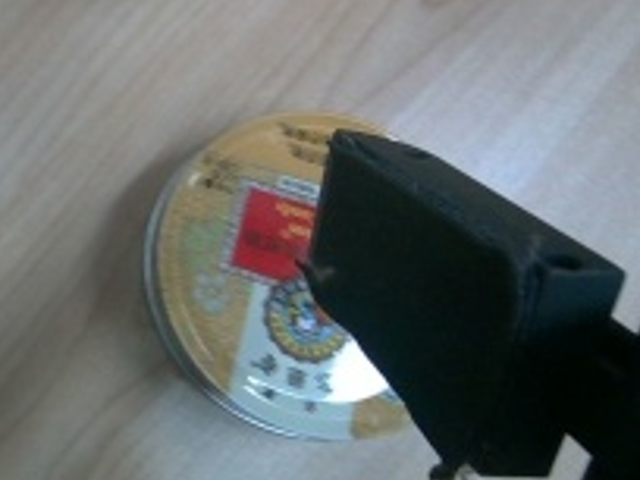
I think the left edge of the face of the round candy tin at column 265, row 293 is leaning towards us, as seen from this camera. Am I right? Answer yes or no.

Yes.

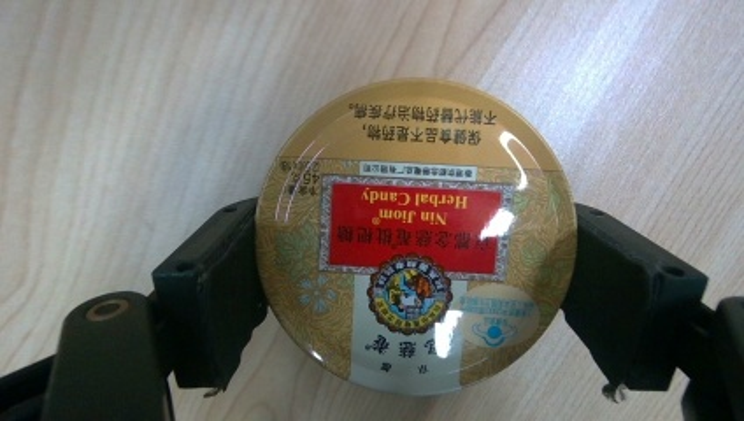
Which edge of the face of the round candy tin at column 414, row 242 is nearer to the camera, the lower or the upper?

The upper edge.

